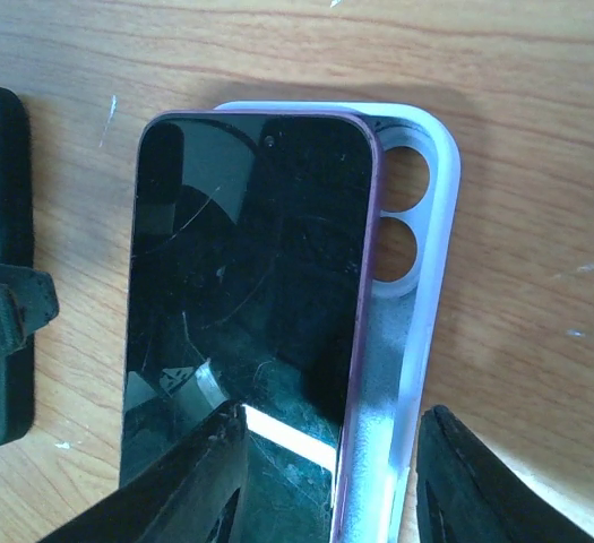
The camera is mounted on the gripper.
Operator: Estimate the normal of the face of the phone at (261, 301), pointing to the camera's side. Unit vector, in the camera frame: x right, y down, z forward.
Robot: [-0.47, 0.07, -0.88]
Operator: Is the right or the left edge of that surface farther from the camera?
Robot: Left.
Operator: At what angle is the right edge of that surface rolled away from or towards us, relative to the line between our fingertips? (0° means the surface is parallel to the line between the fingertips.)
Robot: 23° towards.
